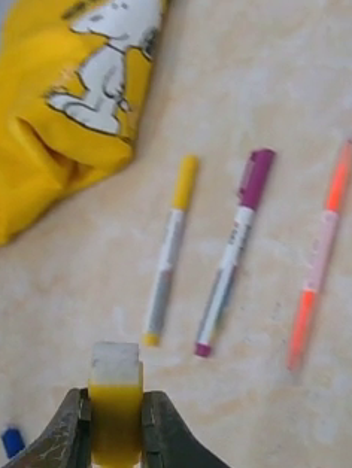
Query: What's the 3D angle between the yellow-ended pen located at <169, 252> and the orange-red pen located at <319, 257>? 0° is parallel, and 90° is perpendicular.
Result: 6 deg
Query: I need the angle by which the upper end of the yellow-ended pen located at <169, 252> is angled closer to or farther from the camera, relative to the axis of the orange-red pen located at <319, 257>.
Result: farther by 4 deg
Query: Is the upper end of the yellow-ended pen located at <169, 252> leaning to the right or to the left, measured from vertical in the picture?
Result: right
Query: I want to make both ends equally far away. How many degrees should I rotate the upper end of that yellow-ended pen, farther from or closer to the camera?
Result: turn it closer to the camera by 18 deg
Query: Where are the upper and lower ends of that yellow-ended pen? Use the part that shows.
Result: <191, 155> and <149, 345>
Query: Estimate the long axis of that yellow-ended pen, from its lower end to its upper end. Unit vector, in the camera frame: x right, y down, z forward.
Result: x=0.20, y=-0.92, z=0.34
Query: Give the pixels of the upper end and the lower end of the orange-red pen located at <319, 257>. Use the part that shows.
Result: <351, 139> and <290, 368>
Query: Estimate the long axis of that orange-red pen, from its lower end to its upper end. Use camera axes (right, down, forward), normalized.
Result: x=0.27, y=-0.92, z=0.27
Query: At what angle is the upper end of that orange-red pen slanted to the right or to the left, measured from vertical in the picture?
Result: right by 15 deg
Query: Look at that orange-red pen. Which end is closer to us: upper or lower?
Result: lower
